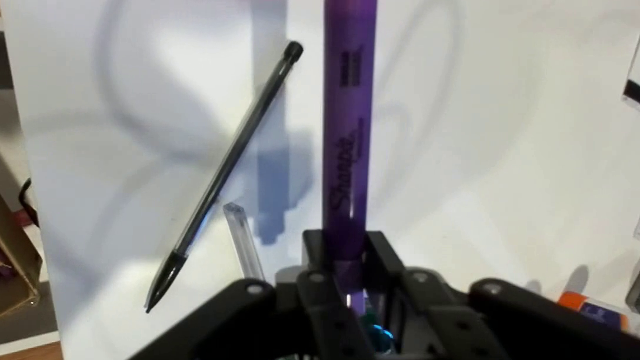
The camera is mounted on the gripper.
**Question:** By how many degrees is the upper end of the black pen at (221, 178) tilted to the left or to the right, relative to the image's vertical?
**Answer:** right by 29°

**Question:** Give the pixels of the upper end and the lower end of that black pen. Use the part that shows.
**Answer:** (297, 41) and (145, 312)

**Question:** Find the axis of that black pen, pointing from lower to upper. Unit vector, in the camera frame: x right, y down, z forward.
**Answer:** [0.47, -0.87, 0.15]

